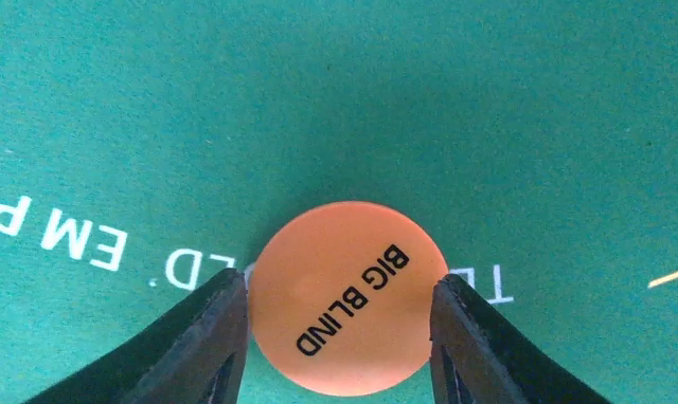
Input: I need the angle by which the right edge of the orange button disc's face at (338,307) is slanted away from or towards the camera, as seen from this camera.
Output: 1° away from the camera
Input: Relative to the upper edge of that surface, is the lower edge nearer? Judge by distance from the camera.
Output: no
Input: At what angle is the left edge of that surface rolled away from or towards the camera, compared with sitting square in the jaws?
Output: 2° towards the camera
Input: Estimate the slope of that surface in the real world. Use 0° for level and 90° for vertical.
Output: 3°
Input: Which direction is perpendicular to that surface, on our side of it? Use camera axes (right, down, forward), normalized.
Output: x=0.02, y=0.19, z=-0.98
